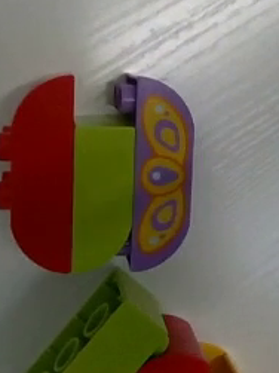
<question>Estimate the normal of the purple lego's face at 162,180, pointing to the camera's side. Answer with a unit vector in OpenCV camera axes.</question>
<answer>x=0.17, y=0.22, z=-0.96</answer>
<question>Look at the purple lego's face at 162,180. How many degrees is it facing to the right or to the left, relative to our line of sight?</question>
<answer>13° right</answer>
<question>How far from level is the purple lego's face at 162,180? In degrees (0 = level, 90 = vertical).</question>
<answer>3°</answer>
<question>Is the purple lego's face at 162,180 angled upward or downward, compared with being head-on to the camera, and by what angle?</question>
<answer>12° down</answer>
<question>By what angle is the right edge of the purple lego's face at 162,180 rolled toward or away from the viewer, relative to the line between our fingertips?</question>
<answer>11° away</answer>
